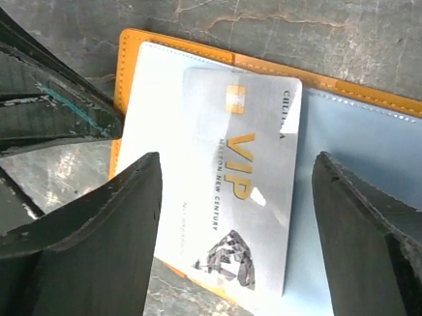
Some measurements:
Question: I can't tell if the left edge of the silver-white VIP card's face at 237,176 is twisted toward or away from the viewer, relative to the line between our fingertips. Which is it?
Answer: Away

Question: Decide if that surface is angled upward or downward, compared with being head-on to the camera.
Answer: Down

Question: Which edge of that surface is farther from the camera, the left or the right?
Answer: Left

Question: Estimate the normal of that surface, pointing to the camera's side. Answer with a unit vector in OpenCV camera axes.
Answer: [-0.54, 0.14, -0.83]

